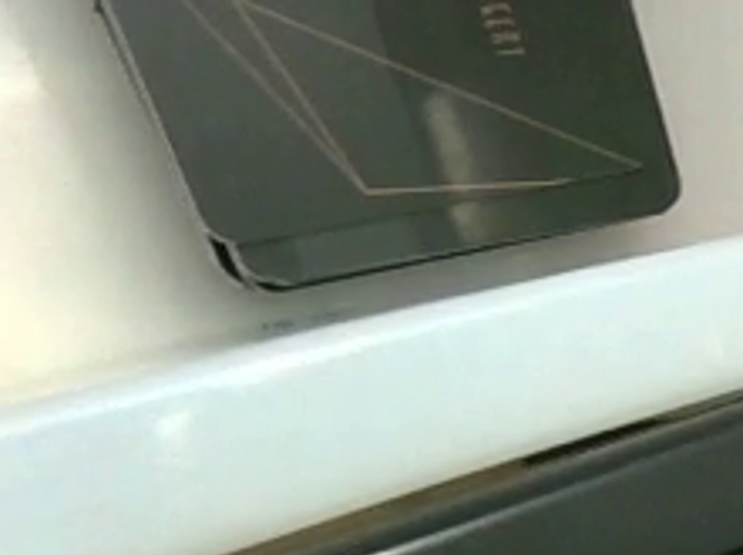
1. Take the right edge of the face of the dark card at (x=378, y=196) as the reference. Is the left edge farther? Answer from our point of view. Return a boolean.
false
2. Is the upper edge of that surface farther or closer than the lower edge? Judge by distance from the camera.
farther
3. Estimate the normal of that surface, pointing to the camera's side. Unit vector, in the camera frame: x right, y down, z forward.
(0.33, -0.20, -0.92)
